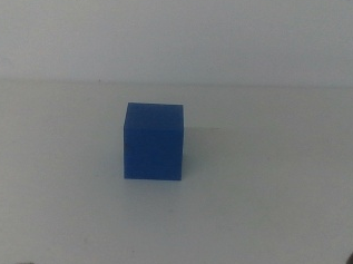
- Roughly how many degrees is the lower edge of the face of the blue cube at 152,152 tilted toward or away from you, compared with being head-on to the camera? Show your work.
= Normal (right, down, forward): [0.02, 0.55, -0.84]
Result: 35° away
